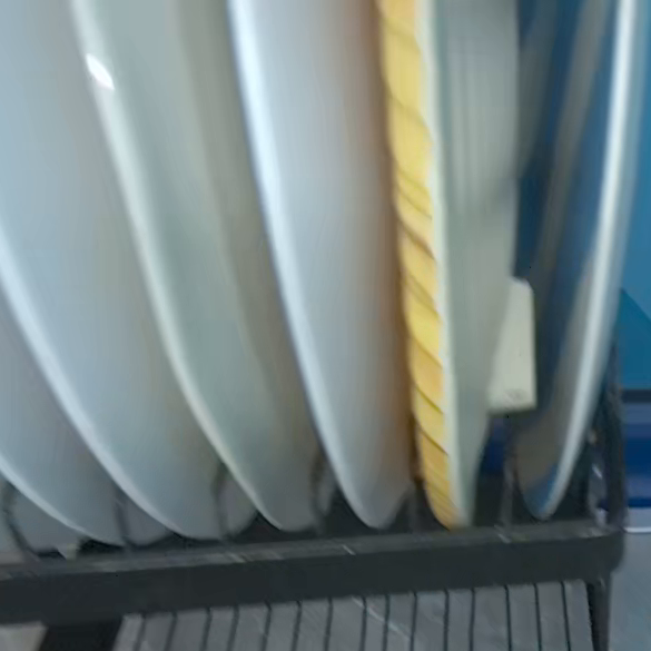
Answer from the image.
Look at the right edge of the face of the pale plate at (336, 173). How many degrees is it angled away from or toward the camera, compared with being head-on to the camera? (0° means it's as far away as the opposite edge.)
Away by 34 degrees

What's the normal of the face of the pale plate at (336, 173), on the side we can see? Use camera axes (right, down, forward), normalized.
(0.54, 0.19, -0.82)

